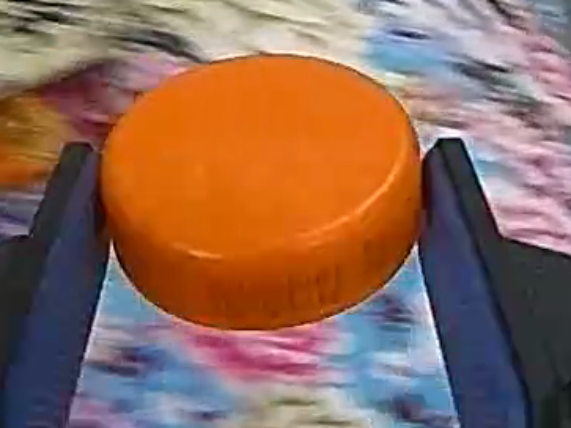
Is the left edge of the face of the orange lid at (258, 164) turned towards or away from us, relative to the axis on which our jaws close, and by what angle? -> away from us by 3°
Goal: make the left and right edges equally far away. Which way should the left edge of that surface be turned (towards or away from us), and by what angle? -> turn it towards us by 4°
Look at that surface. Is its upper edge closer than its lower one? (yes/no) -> no
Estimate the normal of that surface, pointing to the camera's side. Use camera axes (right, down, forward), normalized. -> [-0.03, -0.69, -0.72]
